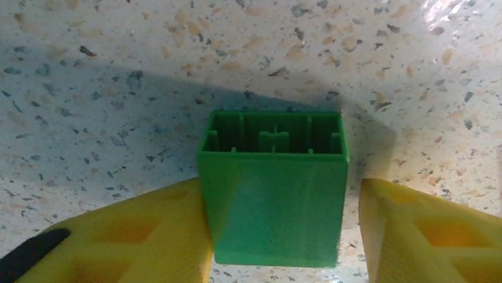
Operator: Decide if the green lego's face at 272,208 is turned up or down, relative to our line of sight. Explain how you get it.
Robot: Normal (right, down, forward): (-0.12, 0.62, -0.78)
Result: down
